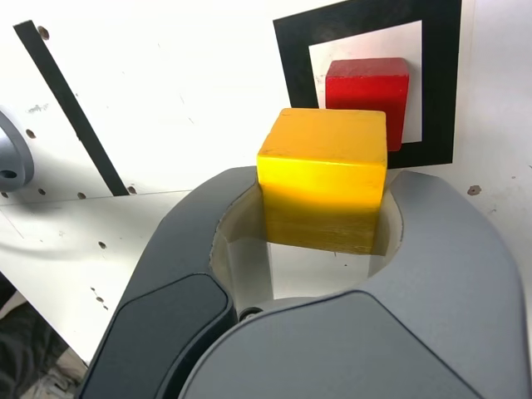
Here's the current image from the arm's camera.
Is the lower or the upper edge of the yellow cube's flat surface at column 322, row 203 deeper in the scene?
Lower
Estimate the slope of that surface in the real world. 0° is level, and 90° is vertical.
2°
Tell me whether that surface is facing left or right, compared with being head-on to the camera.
Left
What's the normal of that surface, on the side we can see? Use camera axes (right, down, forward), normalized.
x=-0.28, y=0.58, z=-0.77
